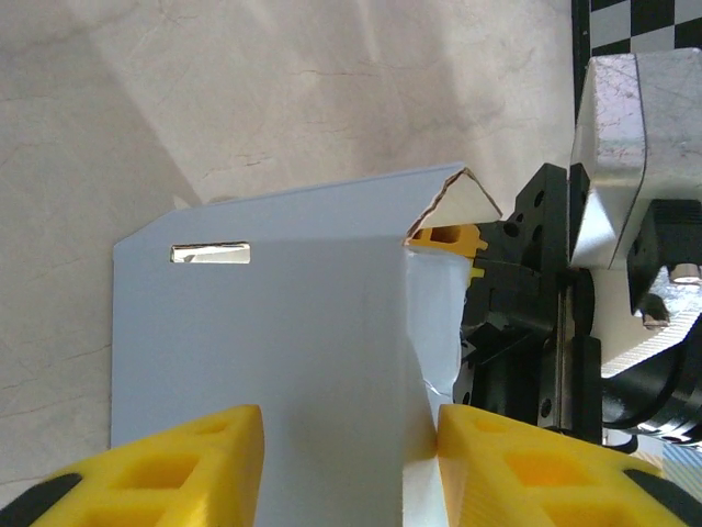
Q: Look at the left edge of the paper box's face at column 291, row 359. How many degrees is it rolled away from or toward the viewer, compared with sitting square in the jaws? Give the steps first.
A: Normal (right, down, forward): (-0.60, -0.10, -0.79)
Line between the fingertips: (1.00, -0.01, 0.01)
Result: 38° away.
